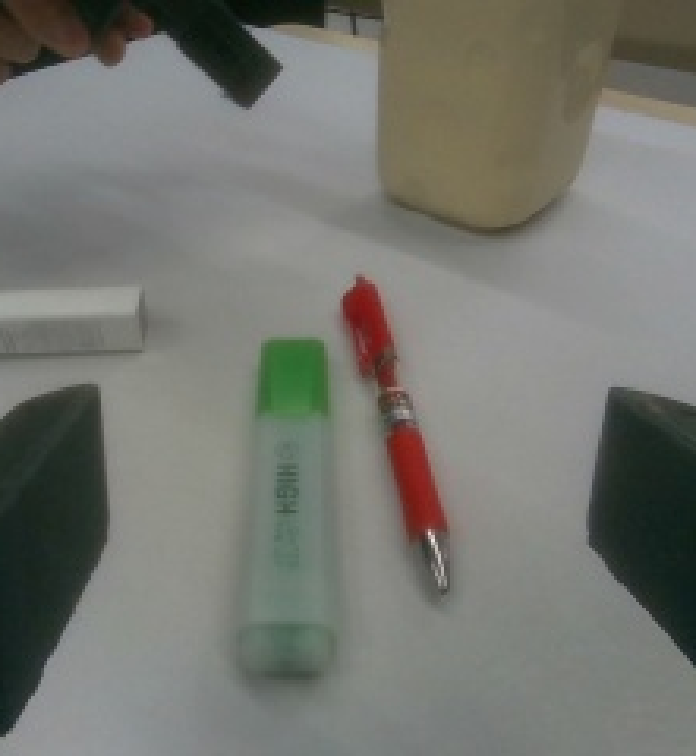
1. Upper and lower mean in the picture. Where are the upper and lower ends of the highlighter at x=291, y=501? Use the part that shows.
x=294, y=341 and x=288, y=675
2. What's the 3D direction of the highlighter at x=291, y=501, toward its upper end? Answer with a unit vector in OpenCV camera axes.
x=-0.05, y=-0.64, z=0.76
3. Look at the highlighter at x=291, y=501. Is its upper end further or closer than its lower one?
Further.
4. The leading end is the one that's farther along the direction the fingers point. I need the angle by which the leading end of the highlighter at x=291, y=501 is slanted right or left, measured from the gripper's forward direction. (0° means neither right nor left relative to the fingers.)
1 degree right.
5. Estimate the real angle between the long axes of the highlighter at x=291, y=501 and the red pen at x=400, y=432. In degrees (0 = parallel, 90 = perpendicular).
6 degrees.
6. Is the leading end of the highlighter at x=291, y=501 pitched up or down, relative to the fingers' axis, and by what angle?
22 degrees up.
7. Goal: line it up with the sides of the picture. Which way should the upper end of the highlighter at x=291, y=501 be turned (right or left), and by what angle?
Turn it 1 degree left.
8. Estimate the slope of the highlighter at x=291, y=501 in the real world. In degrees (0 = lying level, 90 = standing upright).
1 degree.
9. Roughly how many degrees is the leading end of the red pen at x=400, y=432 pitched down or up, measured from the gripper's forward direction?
22 degrees up.
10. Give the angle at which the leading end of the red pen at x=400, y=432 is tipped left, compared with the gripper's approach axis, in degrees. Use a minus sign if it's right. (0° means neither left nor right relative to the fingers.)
5
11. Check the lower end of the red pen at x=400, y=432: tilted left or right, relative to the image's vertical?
Right.
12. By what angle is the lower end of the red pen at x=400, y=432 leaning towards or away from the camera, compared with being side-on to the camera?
46 degrees towards.
